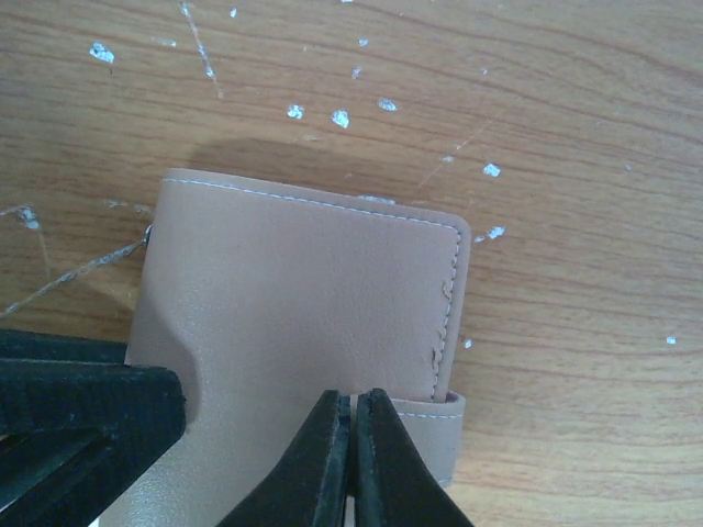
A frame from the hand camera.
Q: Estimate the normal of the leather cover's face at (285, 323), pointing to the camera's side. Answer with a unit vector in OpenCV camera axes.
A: x=0.14, y=0.04, z=-0.99
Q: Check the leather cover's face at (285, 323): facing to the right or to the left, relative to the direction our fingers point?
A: right
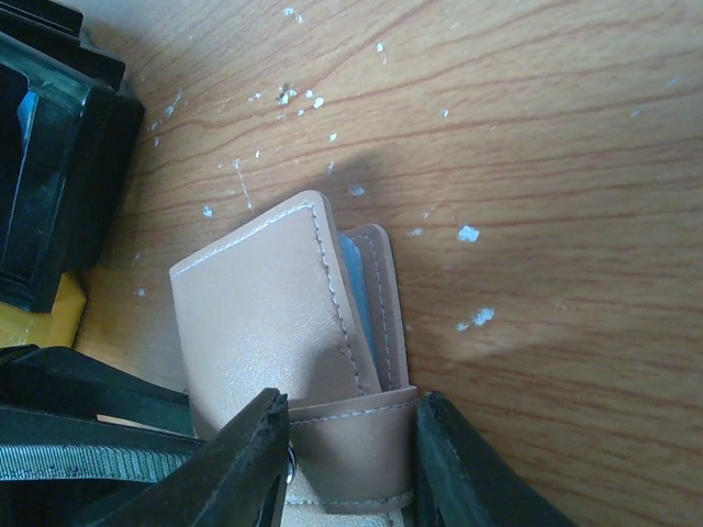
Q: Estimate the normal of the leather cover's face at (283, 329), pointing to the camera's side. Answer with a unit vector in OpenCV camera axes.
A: x=-0.61, y=0.01, z=-0.79
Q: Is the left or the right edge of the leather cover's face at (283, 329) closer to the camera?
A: right
